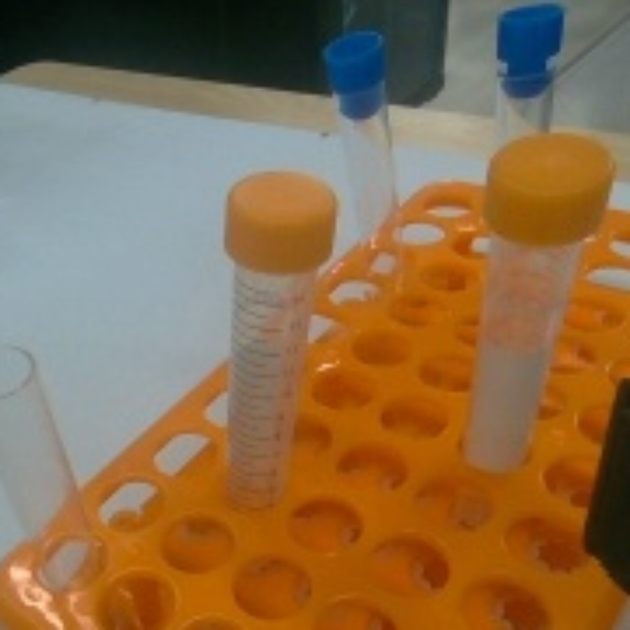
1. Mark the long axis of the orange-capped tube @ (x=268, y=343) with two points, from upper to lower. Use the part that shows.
(x=282, y=172) and (x=255, y=507)
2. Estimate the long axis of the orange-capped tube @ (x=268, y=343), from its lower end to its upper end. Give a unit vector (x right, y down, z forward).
[0.09, -0.78, -0.61]
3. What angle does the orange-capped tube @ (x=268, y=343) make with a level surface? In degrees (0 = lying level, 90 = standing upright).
83°.
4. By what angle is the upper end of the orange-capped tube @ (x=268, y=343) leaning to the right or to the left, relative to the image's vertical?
5° to the right.
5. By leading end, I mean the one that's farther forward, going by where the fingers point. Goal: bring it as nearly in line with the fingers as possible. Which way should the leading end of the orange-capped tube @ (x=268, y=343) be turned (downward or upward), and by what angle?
Turn it 62° upward.
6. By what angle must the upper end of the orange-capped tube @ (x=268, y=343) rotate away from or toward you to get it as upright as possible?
Turn it 3° away from me.
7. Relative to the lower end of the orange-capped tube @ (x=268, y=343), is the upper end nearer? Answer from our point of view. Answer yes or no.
Yes.
